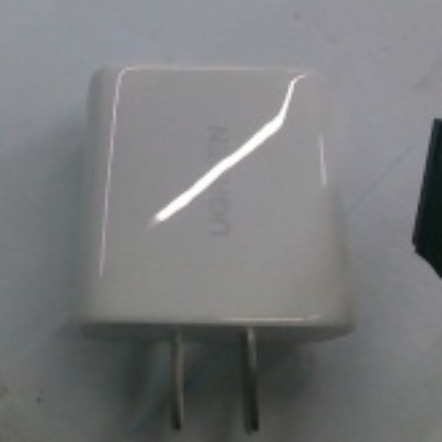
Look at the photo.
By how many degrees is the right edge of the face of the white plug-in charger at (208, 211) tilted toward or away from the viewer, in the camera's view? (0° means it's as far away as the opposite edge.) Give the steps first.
Normal (right, down, forward): (0.13, -0.29, -0.95)
Result: Away by 7 degrees
